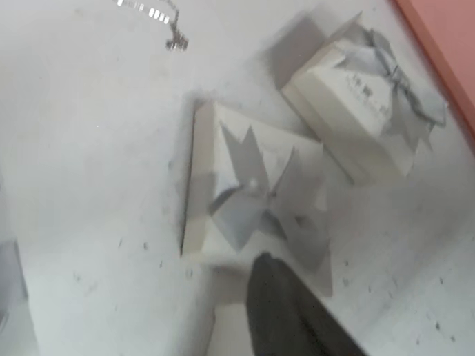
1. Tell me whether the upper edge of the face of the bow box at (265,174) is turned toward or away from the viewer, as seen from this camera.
away
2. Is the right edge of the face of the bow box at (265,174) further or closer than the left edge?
further
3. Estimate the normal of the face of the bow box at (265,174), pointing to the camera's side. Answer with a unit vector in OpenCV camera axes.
(0.52, -0.34, -0.78)
